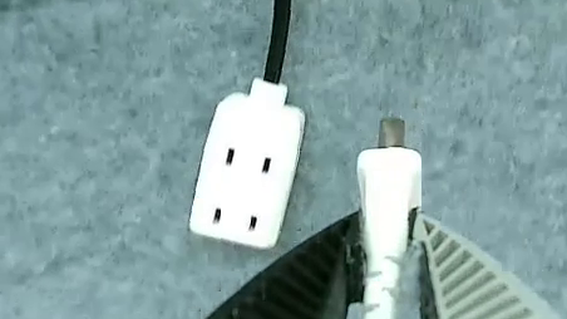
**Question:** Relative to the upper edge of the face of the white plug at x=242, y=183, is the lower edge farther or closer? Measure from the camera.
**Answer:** Farther

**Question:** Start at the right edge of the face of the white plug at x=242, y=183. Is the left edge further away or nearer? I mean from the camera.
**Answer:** Further away

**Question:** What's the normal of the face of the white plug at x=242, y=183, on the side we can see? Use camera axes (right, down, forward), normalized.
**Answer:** [-0.14, 0.26, -0.96]

